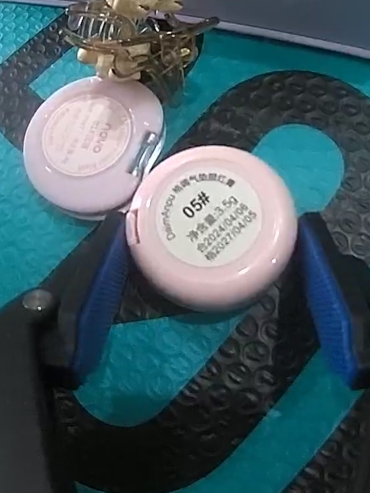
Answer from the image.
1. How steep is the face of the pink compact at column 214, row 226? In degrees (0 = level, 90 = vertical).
2 deg
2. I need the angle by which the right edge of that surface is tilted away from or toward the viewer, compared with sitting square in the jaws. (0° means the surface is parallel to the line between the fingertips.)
Toward the viewer by 4 deg
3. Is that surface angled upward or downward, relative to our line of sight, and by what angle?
Upward by 19 deg
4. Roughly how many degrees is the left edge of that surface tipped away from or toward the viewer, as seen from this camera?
Away from the viewer by 4 deg
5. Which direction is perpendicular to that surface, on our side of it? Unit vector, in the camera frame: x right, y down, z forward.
(-0.13, -0.28, -0.95)
